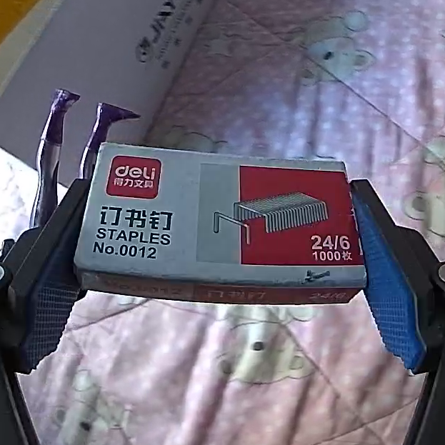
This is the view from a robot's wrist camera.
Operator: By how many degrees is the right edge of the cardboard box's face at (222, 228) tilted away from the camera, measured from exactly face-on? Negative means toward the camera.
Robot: 6
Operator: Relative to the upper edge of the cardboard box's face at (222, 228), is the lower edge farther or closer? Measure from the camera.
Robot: closer
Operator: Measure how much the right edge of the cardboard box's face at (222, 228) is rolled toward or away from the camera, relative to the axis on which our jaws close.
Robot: 5° away
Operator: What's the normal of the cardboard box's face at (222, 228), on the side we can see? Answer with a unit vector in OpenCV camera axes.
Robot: x=0.09, y=-0.48, z=-0.87
